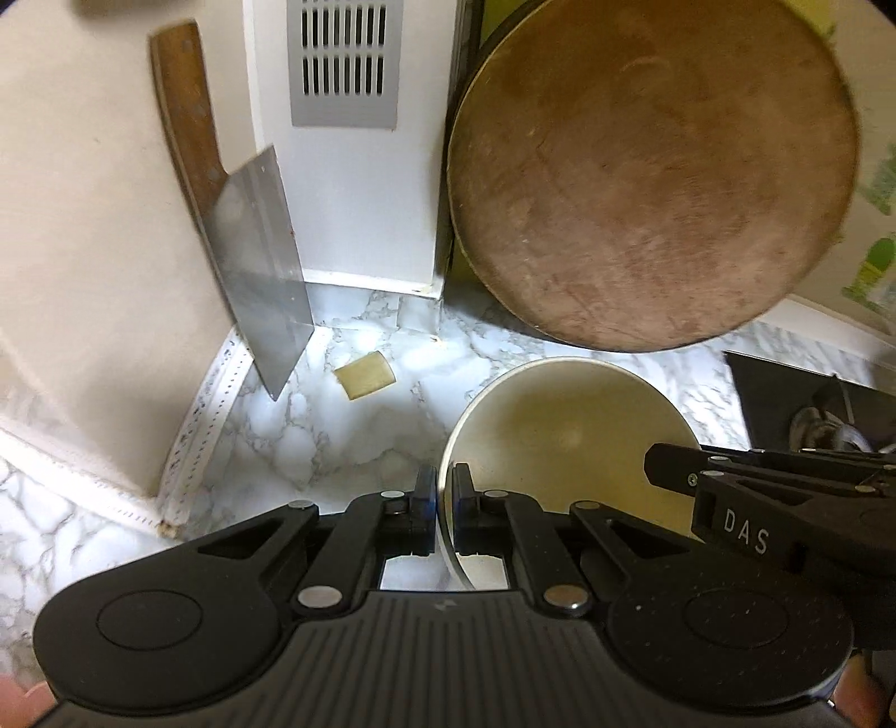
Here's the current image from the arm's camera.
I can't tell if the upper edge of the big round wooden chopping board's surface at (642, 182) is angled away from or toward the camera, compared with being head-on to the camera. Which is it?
Toward the camera.
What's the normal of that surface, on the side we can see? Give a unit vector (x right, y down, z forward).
x=-0.01, y=0.80, z=-0.60
